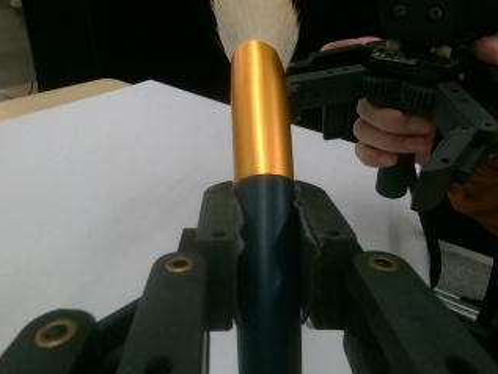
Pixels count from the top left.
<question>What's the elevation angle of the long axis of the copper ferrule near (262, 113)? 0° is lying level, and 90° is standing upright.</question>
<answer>35 degrees</answer>
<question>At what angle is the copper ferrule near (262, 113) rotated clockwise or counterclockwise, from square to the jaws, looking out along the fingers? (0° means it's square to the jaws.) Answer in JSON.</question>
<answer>{"direction": "counterclockwise", "degrees": 4}</answer>
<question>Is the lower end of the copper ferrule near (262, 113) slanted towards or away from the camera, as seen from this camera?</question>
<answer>towards</answer>
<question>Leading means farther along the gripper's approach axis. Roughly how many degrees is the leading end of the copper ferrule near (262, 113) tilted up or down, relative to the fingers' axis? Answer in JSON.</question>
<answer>{"direction": "up", "degrees": 51}</answer>
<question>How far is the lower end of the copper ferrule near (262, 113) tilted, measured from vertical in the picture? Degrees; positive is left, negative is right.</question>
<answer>-6</answer>
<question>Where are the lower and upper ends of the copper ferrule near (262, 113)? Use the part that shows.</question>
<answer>(268, 180) and (254, 41)</answer>
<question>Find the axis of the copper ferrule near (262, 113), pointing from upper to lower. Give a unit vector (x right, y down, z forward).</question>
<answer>(0.07, 0.93, -0.37)</answer>
